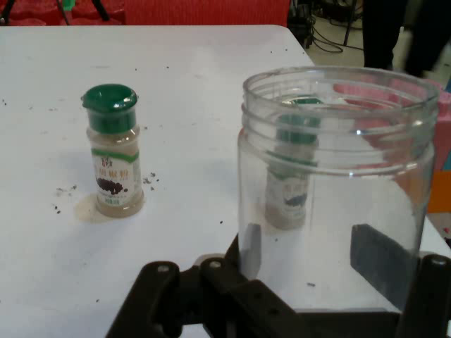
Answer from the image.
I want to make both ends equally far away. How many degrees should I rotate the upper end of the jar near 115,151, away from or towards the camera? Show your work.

Ends: upper 106,84; lower 123,216
Axis, lower to upper (right, down, forward): (0.04, -0.81, -0.59)
Result: turn it away from the camera by 34°

